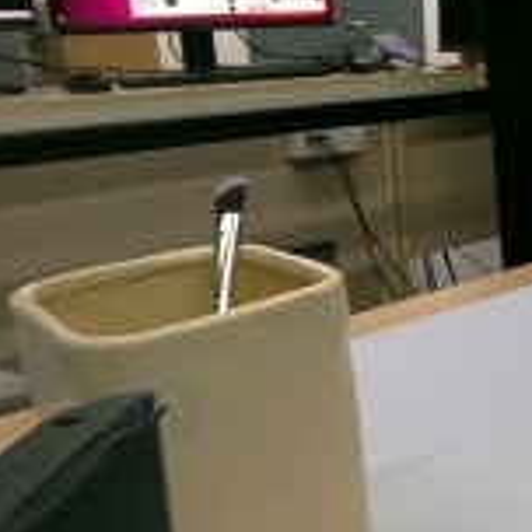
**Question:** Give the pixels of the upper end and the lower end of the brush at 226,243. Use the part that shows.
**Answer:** 232,176 and 220,310

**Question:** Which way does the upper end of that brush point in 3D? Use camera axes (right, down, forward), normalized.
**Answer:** x=0.08, y=-0.93, z=0.35

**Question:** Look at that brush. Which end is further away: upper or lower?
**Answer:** upper

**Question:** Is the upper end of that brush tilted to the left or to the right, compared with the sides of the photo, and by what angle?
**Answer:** right by 5 degrees

